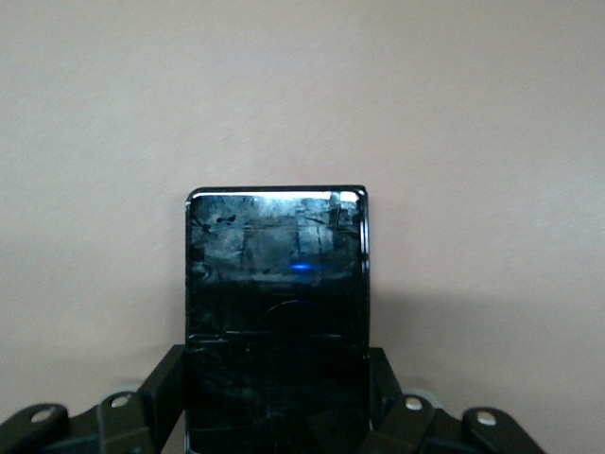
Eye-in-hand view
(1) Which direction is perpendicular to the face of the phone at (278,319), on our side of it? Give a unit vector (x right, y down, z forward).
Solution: [-0.01, -0.04, -1.00]
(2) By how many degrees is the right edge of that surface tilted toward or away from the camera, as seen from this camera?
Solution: toward by 4°
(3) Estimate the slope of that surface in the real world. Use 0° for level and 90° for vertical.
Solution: 2°
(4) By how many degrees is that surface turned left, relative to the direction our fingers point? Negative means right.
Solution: 1
